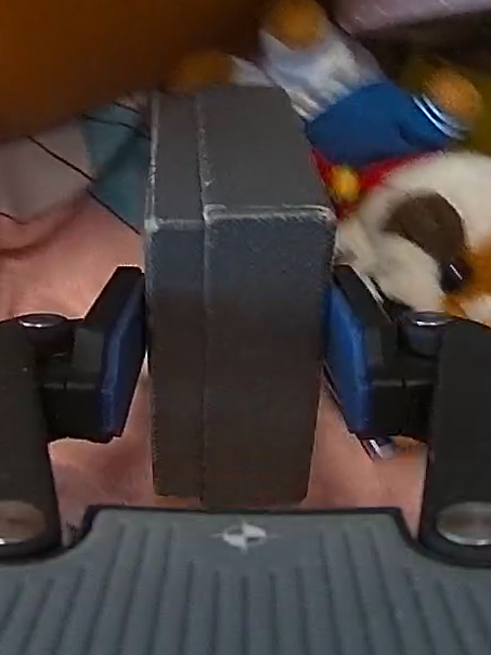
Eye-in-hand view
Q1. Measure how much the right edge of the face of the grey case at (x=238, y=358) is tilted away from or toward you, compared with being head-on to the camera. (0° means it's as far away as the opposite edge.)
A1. Away from me by 2 degrees.

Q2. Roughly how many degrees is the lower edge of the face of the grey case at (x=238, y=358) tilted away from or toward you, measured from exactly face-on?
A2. Away from me by 35 degrees.

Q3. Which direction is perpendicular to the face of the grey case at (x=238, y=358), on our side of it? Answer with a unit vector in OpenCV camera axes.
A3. x=0.04, y=0.54, z=-0.84

